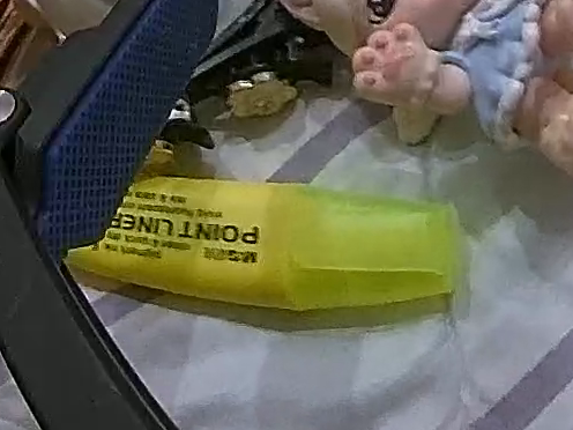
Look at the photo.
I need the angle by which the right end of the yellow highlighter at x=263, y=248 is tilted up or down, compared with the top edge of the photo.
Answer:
4 degrees down
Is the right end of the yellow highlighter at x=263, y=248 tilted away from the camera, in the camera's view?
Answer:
No
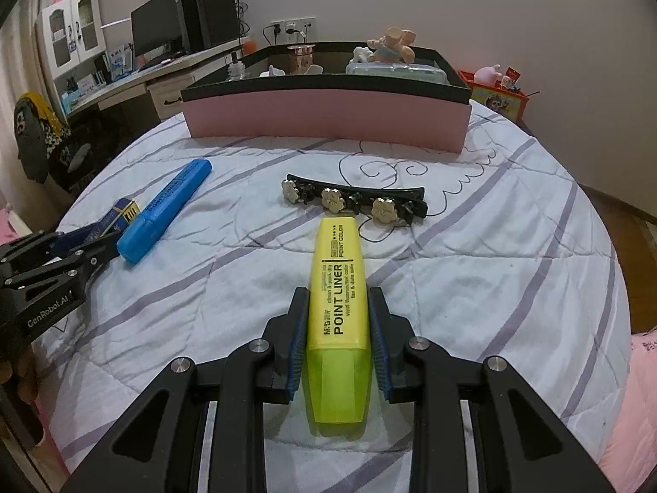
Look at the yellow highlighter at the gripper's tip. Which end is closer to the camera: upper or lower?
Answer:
Lower
